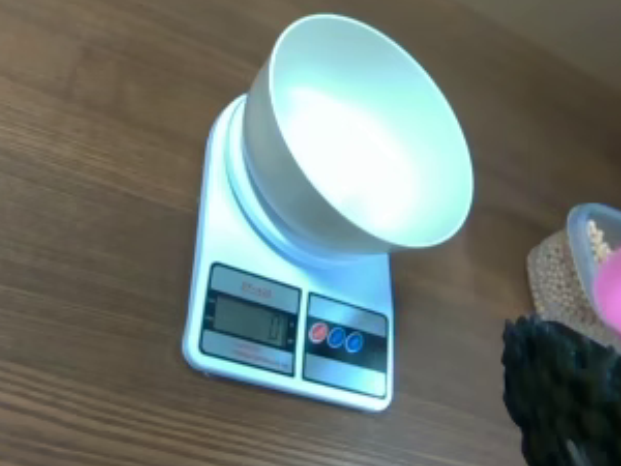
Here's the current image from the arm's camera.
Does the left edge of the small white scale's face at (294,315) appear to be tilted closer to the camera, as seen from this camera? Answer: yes
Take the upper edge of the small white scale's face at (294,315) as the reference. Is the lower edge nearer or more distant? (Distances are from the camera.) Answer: nearer
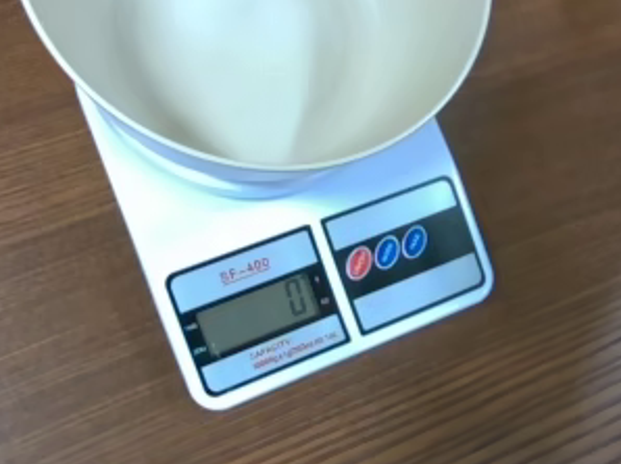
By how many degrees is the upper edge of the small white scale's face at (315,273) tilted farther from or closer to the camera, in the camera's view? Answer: 3 degrees farther from the camera
